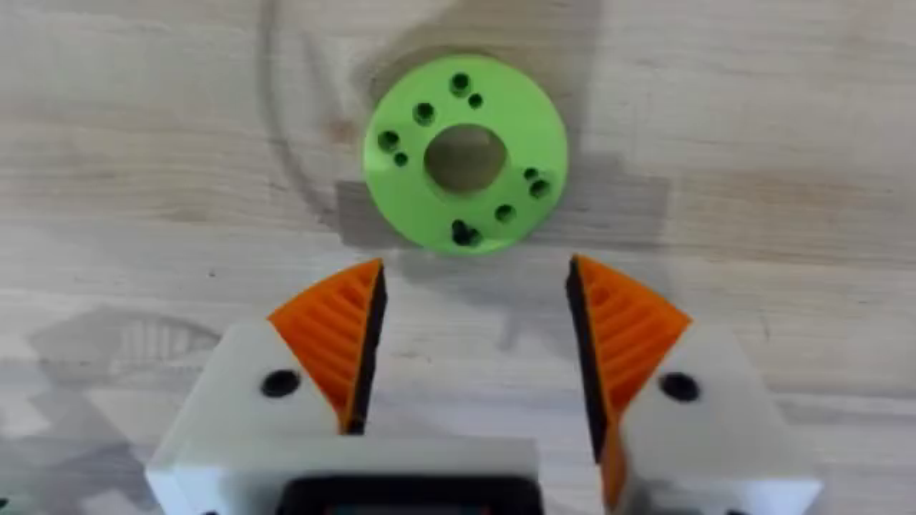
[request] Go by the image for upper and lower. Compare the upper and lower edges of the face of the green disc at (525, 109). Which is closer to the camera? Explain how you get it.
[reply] Normal (right, down, forward): x=0.02, y=0.46, z=-0.89
Result: The upper edge
